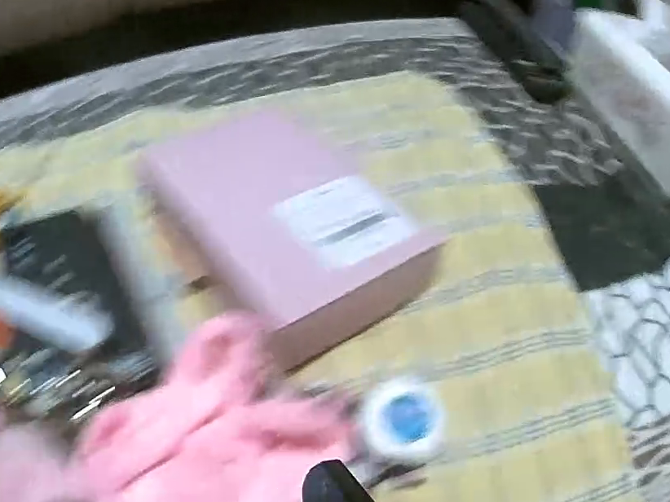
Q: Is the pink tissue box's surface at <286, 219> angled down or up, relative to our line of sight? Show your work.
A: Normal (right, down, forward): [0.13, -0.70, -0.70]
Result: up
